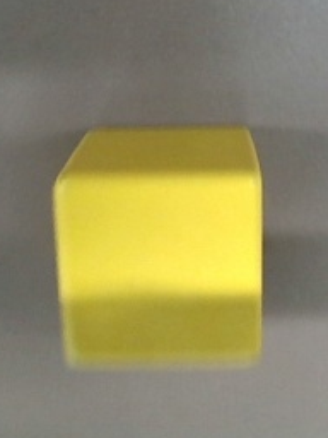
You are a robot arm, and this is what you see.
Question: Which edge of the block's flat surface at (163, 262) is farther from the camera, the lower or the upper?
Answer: lower

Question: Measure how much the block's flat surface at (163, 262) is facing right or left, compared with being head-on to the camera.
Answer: 5 deg left

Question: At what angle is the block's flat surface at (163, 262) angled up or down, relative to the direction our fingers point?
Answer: 2 deg down

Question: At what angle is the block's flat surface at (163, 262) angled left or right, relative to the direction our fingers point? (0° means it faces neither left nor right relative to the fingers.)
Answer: 2 deg left

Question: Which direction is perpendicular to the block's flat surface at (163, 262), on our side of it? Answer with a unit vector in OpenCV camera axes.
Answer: x=-0.07, y=0.32, z=-0.95

